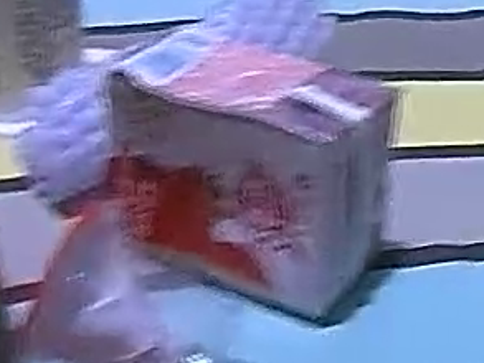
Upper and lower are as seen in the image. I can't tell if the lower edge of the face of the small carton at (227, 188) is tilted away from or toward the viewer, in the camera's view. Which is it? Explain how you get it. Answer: Normal (right, down, forward): (-0.56, 0.36, -0.74)
Result: Away from the viewer
